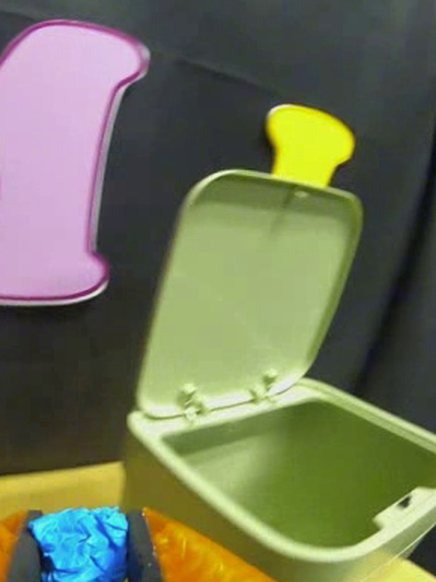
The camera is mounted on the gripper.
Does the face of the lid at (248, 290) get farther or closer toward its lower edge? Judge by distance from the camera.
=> Farther
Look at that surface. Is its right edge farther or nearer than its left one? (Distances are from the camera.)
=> Farther
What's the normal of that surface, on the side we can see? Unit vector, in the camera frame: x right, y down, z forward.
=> [0.63, 0.32, -0.71]
